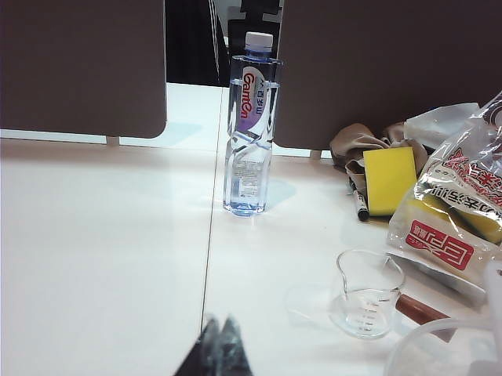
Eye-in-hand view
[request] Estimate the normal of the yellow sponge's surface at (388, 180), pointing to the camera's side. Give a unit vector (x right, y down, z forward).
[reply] x=-0.31, y=-0.40, z=-0.86
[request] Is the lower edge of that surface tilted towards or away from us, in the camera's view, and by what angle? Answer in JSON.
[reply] {"direction": "towards", "degrees": 25}
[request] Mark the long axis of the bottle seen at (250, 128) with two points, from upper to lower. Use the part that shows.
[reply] (256, 32) and (244, 216)
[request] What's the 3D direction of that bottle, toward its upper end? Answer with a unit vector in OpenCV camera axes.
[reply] x=0.07, y=-0.90, z=-0.43
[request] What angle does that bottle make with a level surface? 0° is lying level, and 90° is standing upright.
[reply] 89 deg
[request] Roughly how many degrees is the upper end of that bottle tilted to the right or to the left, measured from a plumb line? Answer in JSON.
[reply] {"direction": "left", "degrees": 1}
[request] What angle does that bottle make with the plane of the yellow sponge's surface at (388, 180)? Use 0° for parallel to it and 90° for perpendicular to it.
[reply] 45 deg
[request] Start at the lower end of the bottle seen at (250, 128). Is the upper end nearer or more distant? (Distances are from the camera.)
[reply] nearer
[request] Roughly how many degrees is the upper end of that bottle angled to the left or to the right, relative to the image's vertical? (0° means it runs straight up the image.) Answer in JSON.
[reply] {"direction": "right", "degrees": 4}
